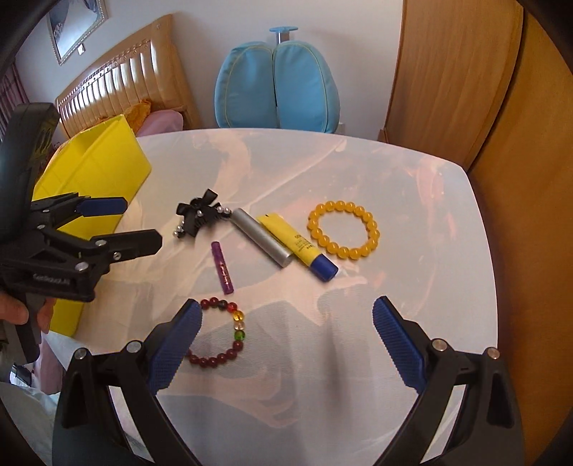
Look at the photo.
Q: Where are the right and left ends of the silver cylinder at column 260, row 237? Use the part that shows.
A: column 289, row 263 and column 232, row 209
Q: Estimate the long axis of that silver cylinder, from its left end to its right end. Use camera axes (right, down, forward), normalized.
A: (0.69, 0.59, -0.41)
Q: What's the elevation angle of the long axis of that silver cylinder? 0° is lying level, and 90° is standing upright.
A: 1 degree.
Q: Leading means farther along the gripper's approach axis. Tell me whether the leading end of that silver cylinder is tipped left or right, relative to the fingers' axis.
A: Left.
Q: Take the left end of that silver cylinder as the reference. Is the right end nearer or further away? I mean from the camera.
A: Nearer.
